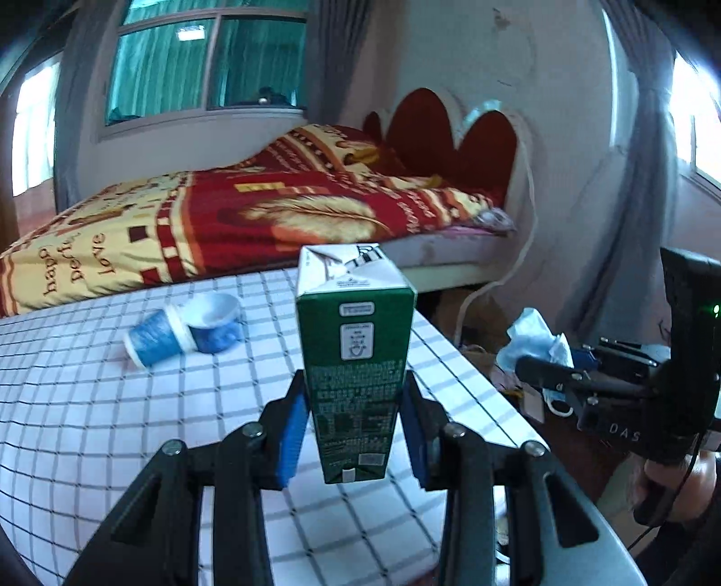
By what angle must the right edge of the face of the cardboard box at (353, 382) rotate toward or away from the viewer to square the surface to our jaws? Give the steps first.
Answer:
Normal (right, down, forward): (0.11, 0.44, -0.89)
Line between the fingertips: (1.00, 0.01, 0.04)
Result: Turn it 4° toward the viewer
